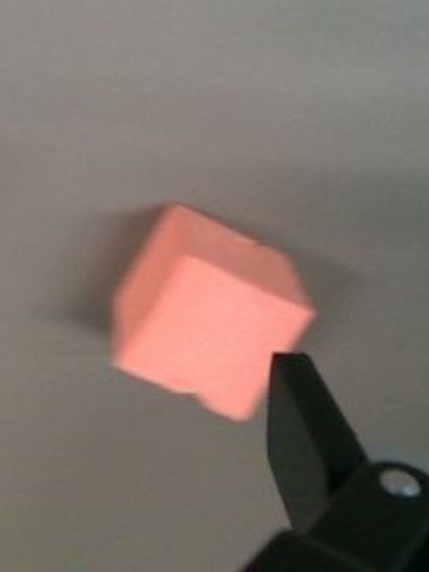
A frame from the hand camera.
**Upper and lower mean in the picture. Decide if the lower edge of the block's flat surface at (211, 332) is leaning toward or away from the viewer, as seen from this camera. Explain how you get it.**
Normal (right, down, forward): (0.12, 0.44, -0.89)
Result: away

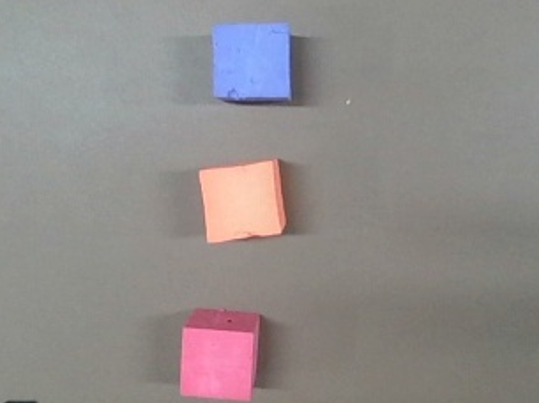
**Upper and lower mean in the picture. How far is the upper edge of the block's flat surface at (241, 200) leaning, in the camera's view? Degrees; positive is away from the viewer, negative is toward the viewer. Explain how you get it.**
Normal (right, down, forward): (-0.04, 0.06, -1.00)
Result: -4

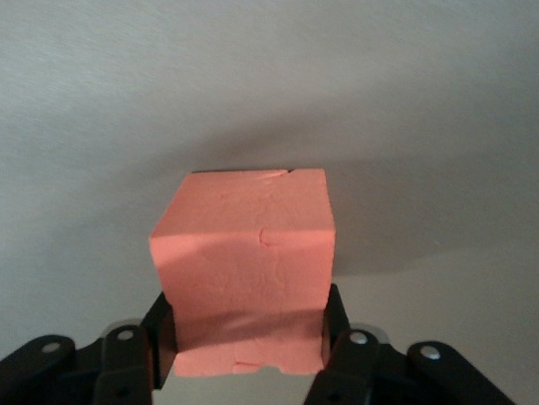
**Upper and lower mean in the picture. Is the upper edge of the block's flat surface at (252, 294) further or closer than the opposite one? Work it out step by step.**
Normal (right, down, forward): (-0.03, 0.45, -0.89)
Result: closer

